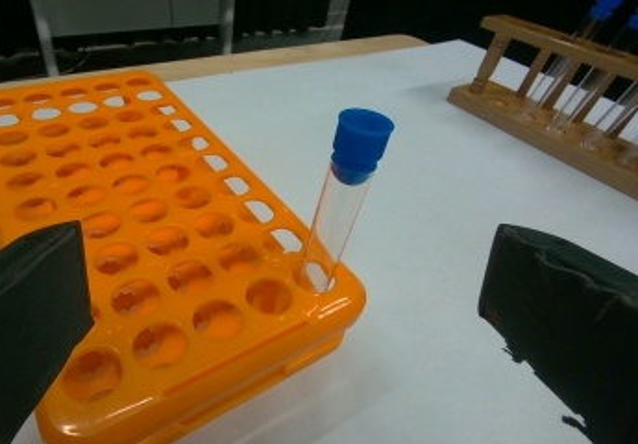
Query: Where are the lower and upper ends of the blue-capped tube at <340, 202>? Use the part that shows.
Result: <309, 289> and <372, 111>
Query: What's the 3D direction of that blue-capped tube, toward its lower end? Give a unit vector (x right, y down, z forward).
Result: x=-0.23, y=0.73, z=0.64
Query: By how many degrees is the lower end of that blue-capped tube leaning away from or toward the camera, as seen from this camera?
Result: away by 38°
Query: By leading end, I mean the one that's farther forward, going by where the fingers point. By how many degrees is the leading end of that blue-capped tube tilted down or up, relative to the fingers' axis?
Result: down by 66°
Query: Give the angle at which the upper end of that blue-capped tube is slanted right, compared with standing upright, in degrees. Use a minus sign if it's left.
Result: 1
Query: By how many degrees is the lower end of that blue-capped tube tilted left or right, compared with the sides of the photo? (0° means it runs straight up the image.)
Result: left by 20°
